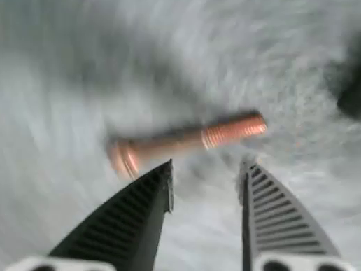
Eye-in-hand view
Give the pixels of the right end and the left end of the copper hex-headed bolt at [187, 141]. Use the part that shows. [265, 123] and [109, 159]
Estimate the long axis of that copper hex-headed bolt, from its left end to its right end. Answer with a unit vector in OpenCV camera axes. [0.95, -0.23, -0.21]
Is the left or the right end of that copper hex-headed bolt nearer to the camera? the right end
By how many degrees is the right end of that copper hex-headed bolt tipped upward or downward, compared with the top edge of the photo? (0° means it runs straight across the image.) 13° upward
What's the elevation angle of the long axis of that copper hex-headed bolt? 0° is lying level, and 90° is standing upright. 1°
